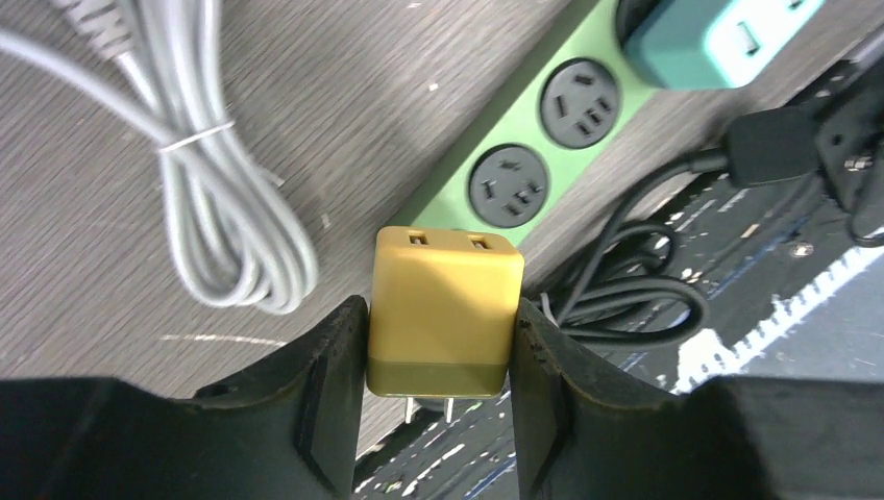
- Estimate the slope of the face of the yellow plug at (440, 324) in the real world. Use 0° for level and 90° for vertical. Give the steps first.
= Normal (right, down, forward): x=0.10, y=0.30, z=-0.95
Up: x=0.19, y=0.33, z=-0.93
Result: 6 deg.
